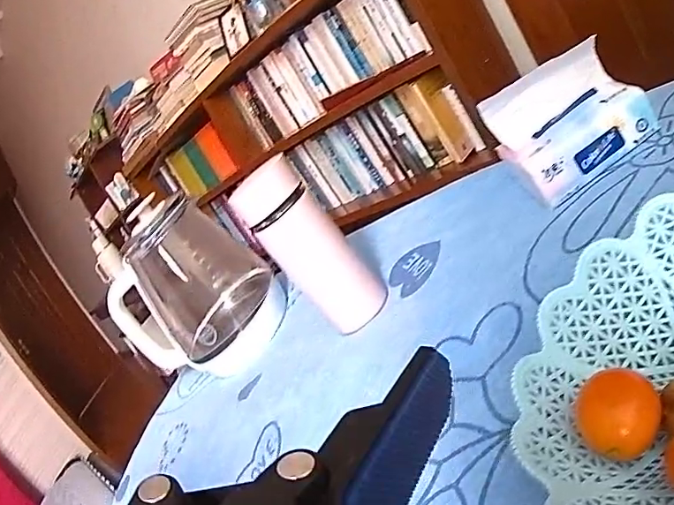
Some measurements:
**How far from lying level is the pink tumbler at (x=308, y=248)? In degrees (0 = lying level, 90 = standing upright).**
87 degrees

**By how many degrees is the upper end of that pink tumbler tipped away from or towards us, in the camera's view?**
16 degrees towards us

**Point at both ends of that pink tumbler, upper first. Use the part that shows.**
(x=248, y=175) and (x=372, y=317)

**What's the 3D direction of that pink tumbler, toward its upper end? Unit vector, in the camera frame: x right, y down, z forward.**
(-0.65, -0.70, -0.30)

